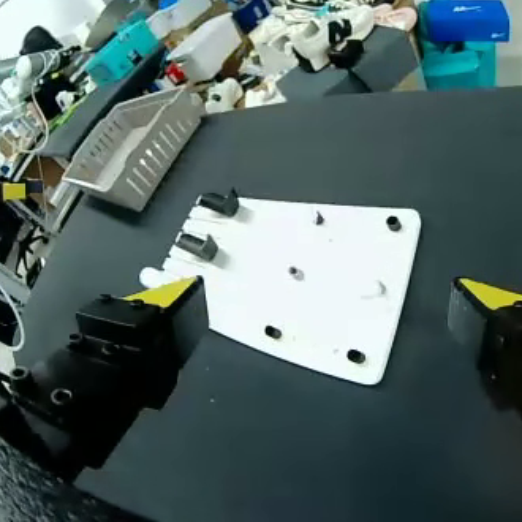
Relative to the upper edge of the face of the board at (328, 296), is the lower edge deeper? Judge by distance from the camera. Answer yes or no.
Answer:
No
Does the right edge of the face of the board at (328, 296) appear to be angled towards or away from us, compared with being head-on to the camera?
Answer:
Towards
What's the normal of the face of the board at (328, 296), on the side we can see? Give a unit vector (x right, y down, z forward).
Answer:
(-0.53, -0.42, -0.74)
